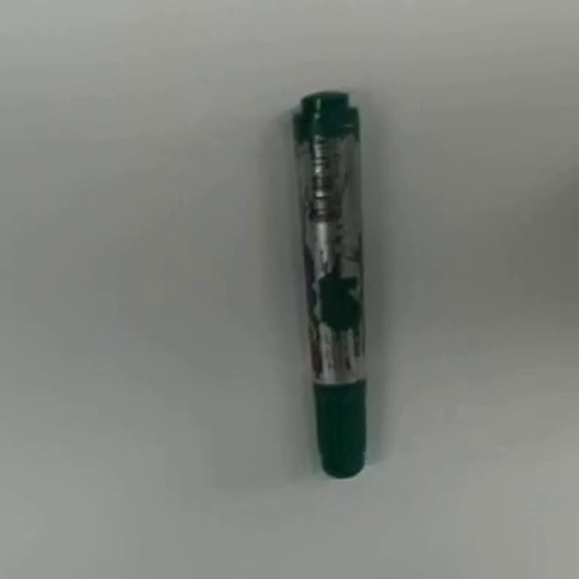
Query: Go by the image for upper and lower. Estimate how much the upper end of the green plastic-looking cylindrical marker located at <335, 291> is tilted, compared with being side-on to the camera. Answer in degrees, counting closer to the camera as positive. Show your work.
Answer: Ends: upper <326, 91>; lower <343, 476>
Axis, lower to upper (right, down, forward): (-0.07, -0.97, -0.22)
Result: 13
